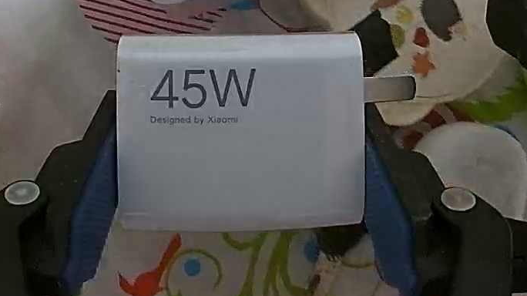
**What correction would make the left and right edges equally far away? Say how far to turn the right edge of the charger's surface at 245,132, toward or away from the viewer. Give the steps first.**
Normal (right, down, forward): (0.08, 0.10, -0.99)
Result: Turn it toward the viewer by 2°.

